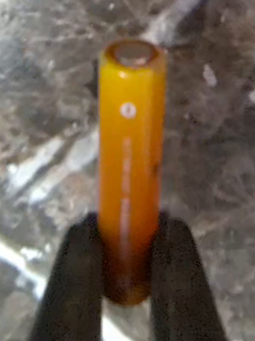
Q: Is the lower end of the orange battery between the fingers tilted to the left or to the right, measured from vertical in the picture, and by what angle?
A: to the left by 3°
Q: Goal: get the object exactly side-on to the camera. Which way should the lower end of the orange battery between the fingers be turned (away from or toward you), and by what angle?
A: turn it toward me by 40°
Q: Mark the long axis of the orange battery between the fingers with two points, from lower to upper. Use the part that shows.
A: (x=122, y=304) and (x=137, y=39)
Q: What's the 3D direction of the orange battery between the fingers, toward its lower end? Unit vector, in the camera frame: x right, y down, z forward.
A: [-0.05, 0.78, 0.63]
